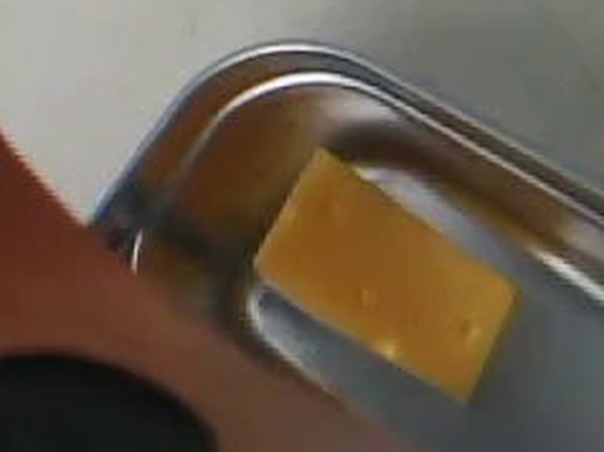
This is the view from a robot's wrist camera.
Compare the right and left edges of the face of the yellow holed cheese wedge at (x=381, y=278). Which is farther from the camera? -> right
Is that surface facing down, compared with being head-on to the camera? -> yep
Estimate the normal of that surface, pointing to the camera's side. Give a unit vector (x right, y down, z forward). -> (0.58, 0.32, -0.75)
